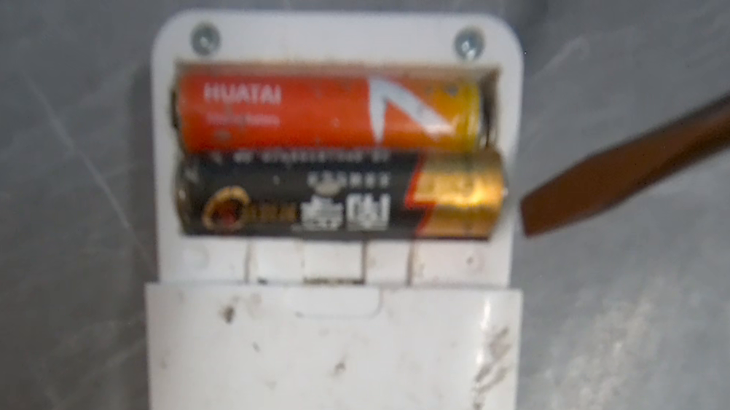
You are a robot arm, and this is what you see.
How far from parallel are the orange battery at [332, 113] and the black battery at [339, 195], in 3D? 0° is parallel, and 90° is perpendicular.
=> 3°
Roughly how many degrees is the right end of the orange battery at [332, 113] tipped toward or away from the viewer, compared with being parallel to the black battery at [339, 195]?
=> away from the viewer by 3°
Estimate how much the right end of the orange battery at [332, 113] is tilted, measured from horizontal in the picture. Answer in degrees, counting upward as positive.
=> 0
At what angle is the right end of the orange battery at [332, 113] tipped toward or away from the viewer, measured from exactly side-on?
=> away from the viewer by 2°
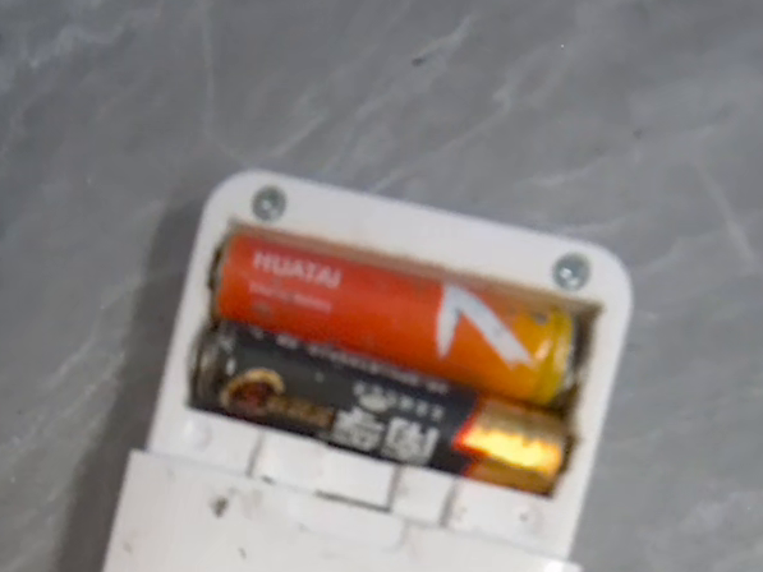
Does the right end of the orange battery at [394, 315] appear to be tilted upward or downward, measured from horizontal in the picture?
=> downward
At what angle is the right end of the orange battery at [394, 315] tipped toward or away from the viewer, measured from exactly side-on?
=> 0°
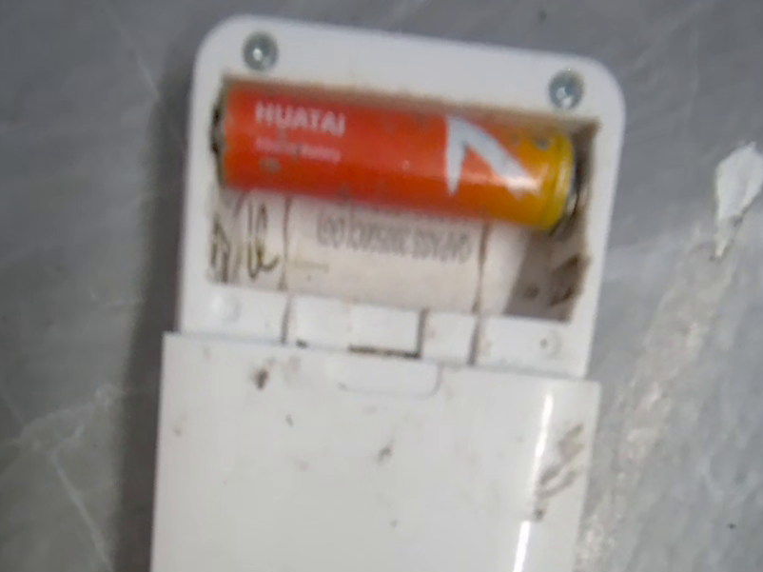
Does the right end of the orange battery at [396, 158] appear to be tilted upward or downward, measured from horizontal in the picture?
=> downward
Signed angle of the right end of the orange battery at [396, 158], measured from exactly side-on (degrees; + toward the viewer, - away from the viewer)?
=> -9
